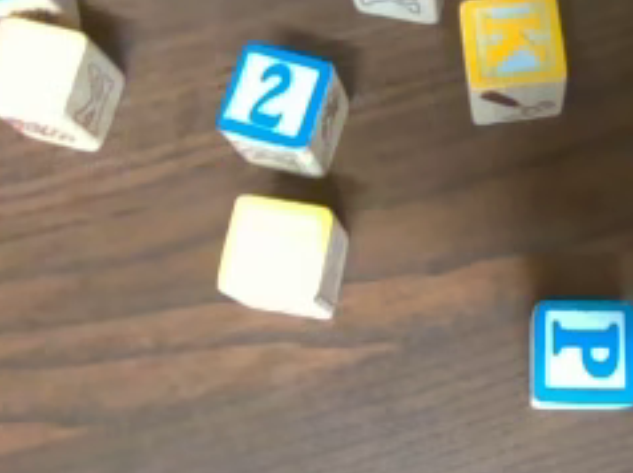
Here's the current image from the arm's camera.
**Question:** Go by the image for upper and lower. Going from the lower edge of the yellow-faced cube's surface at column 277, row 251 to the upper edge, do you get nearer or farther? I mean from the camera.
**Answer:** farther

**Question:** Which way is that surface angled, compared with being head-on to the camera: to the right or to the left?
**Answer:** left

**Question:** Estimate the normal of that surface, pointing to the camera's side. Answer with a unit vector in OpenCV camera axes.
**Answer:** x=-0.22, y=-0.20, z=-0.95

